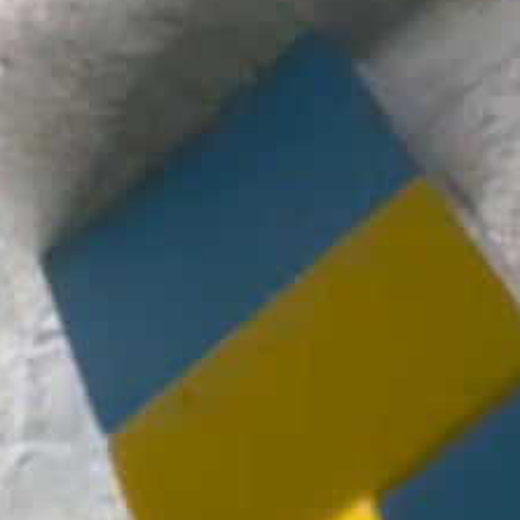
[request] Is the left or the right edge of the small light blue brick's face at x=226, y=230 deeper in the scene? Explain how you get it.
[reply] Normal (right, down, forward): [-0.52, -0.47, -0.71]
Result: Left.
